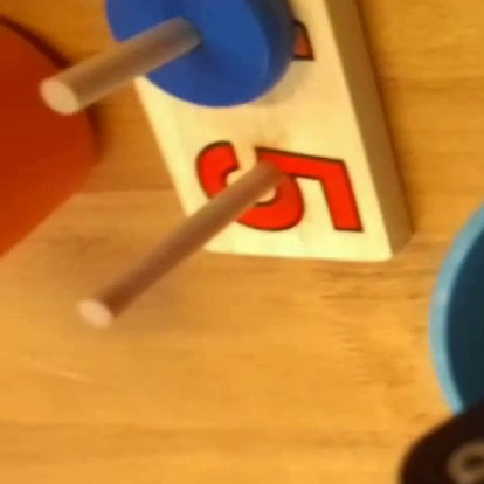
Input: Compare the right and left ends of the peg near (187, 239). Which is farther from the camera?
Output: right
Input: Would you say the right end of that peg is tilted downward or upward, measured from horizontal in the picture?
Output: up
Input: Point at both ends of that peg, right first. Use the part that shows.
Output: (276, 166) and (86, 321)
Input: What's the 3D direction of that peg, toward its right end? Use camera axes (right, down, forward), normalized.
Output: [0.53, -0.54, 0.65]
